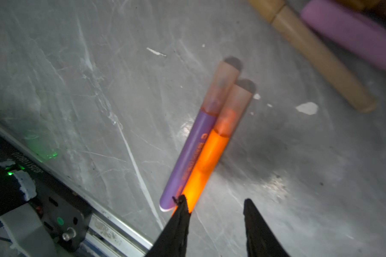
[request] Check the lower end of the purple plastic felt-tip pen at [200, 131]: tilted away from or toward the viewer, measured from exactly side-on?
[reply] Away.
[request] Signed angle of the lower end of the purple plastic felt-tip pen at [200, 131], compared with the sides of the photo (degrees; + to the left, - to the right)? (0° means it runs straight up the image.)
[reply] 24
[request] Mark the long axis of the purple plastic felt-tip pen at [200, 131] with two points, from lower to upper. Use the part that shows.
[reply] [163, 211] and [233, 57]
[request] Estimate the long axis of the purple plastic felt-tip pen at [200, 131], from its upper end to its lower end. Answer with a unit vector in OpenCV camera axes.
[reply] x=-0.39, y=0.85, z=0.35
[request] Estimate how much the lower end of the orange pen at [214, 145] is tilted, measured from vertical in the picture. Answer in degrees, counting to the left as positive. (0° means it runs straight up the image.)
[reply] 26
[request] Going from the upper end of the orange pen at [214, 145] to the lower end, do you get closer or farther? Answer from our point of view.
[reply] Farther.
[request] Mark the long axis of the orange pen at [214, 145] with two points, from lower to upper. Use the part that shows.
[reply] [184, 208] and [243, 88]
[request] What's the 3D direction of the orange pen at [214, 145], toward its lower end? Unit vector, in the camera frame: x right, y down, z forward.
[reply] x=-0.39, y=0.86, z=0.34
